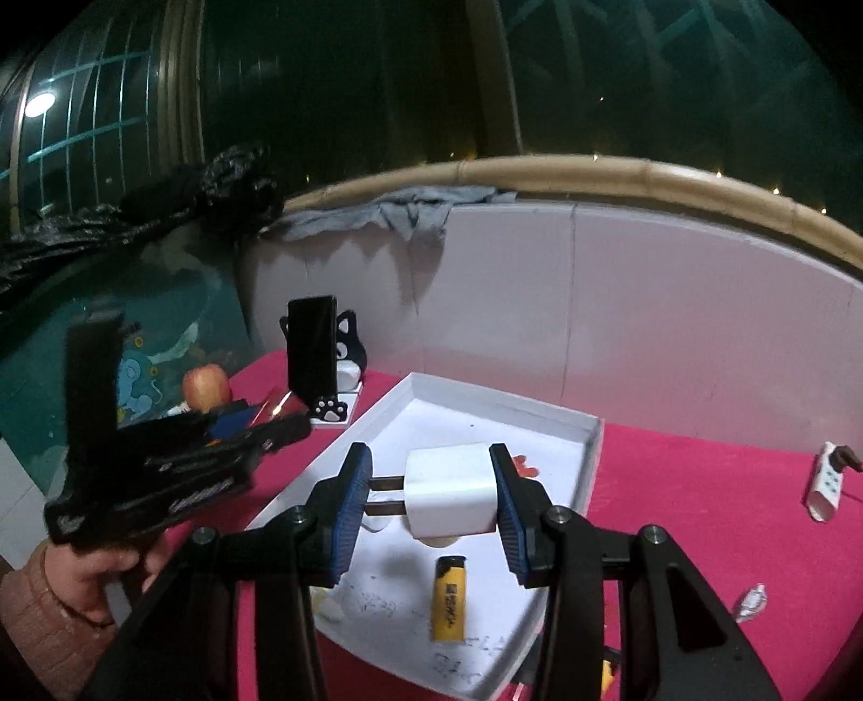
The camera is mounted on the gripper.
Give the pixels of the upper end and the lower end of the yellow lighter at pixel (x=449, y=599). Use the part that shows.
(x=450, y=555) and (x=447, y=642)

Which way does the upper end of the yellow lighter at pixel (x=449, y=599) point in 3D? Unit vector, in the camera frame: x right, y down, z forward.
(0.05, -0.50, 0.87)

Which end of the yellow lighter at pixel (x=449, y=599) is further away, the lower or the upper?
the upper end

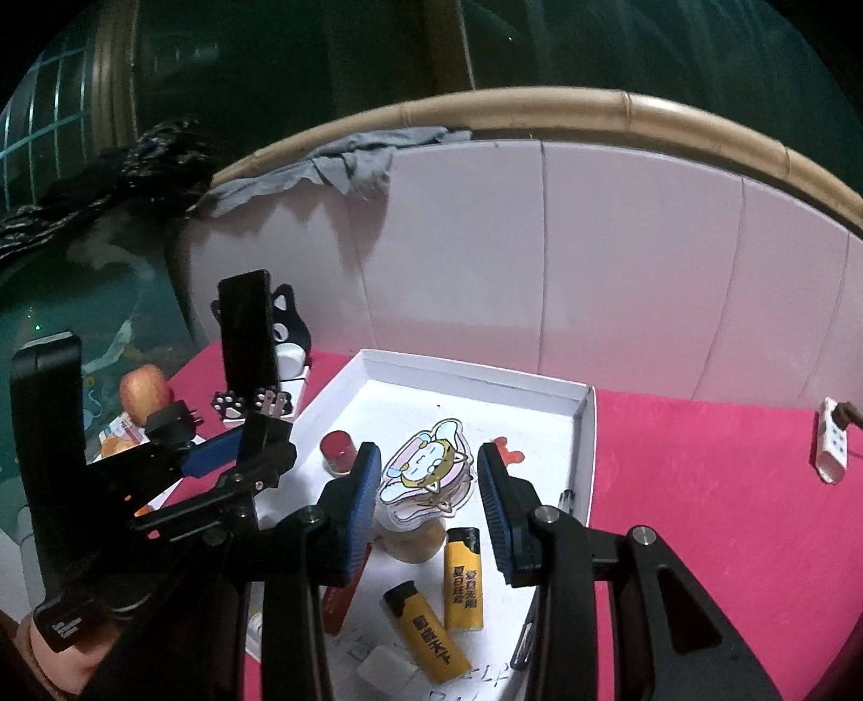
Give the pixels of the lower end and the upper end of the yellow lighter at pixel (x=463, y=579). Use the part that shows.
(x=463, y=630) and (x=462, y=527)

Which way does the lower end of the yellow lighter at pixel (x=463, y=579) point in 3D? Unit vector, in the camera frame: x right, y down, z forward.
(-0.03, 0.59, -0.81)

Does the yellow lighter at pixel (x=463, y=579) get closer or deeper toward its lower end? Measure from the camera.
closer

